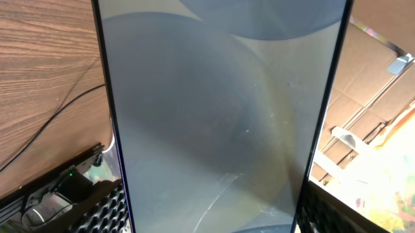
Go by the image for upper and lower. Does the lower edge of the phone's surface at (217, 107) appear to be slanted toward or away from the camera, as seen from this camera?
Away from the camera

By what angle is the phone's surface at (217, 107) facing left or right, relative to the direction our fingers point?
0°

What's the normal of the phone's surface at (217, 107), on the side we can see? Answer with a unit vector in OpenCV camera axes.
x=-0.01, y=0.35, z=-0.94

